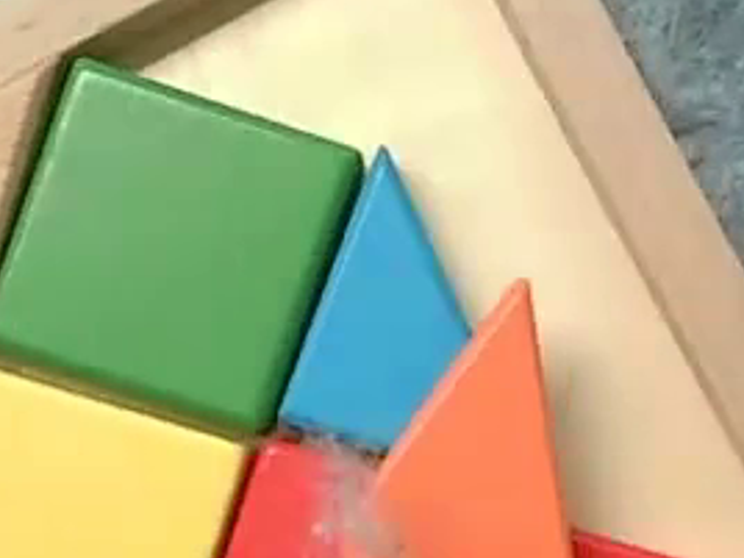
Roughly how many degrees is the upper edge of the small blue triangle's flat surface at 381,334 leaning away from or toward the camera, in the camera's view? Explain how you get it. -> Normal (right, down, forward): (-0.10, -0.14, -0.98)
Result: 6° away.
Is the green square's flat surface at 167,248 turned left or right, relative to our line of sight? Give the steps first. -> Normal (right, down, forward): (-0.11, -0.15, -0.98)
Result: Left.
